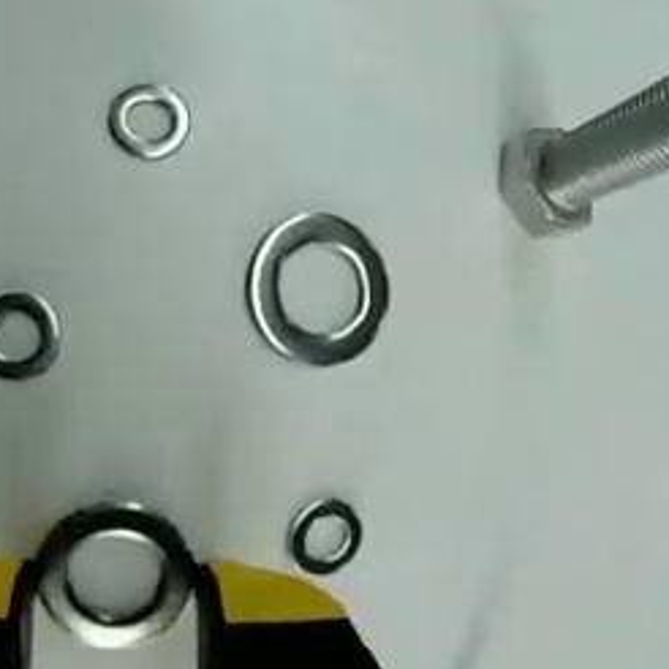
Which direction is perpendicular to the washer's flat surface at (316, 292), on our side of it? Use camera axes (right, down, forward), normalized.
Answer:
x=0.38, y=-0.07, z=-0.92
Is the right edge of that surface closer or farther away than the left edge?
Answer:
Farther away.
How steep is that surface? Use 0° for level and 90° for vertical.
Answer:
1 degree.
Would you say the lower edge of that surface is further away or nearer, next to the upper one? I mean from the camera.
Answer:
Nearer.
